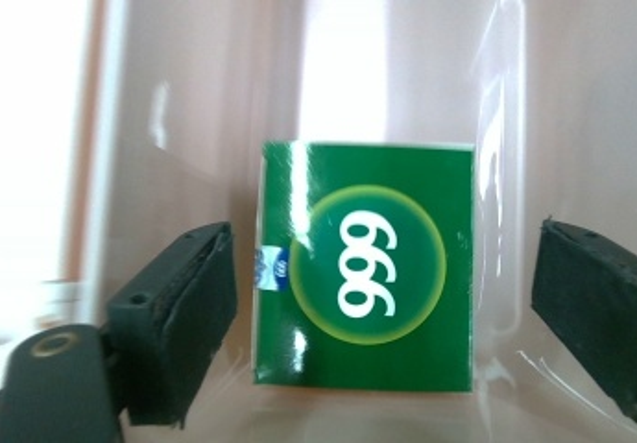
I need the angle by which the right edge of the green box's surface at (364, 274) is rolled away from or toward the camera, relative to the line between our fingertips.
1 deg toward
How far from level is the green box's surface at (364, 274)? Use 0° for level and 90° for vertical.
2 deg
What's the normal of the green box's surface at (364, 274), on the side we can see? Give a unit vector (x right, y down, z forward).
(-0.08, -0.07, -0.99)
